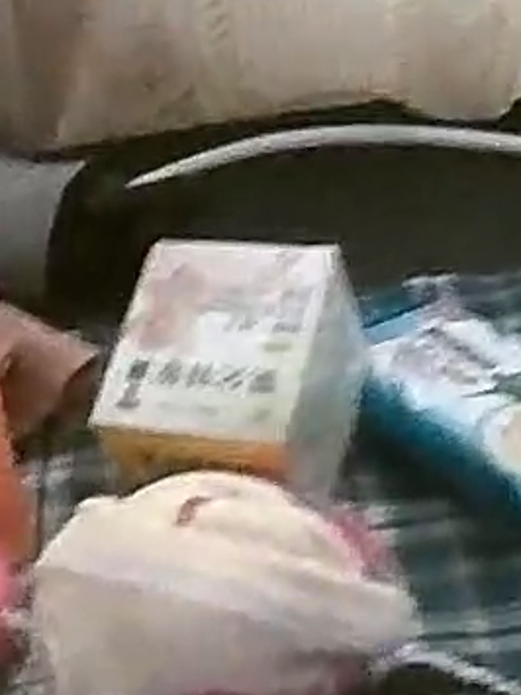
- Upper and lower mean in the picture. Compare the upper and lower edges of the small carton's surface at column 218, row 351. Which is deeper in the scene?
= The upper edge.
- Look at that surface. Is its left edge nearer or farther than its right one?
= Farther.
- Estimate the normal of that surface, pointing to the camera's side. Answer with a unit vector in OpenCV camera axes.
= x=-0.24, y=-0.55, z=-0.80
